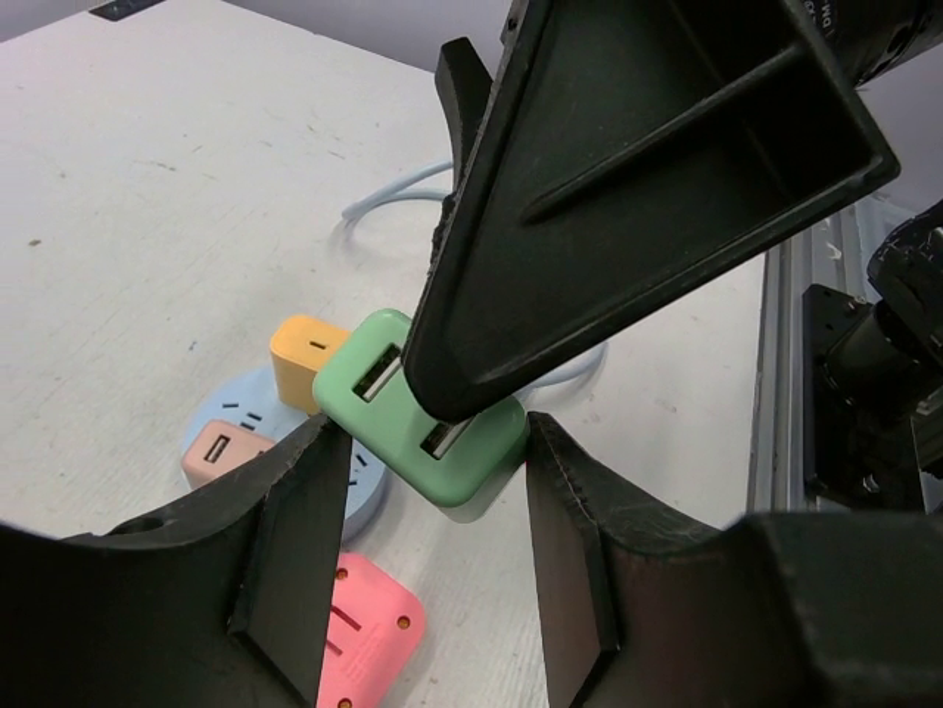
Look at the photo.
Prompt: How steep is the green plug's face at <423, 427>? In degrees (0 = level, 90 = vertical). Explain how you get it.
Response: Normal (right, down, forward): (0.07, -0.21, -0.97)
Up: (0.17, -0.62, -0.77)
Result: 27°

